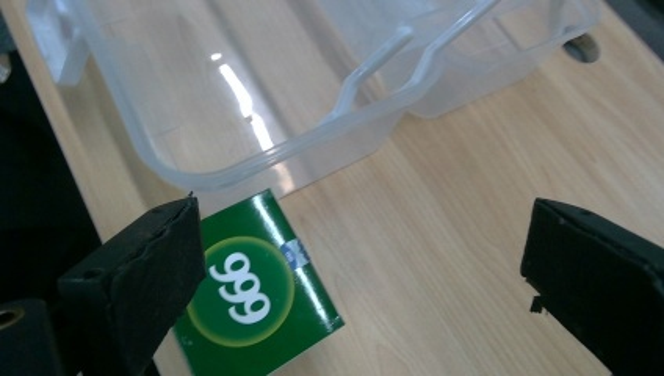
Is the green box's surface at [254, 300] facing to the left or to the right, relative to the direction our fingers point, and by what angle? 10 degrees right
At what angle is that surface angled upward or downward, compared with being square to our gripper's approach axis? 37 degrees up
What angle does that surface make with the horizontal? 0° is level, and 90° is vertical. 1 degree
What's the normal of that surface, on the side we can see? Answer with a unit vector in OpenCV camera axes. x=0.15, y=-0.33, z=-0.93
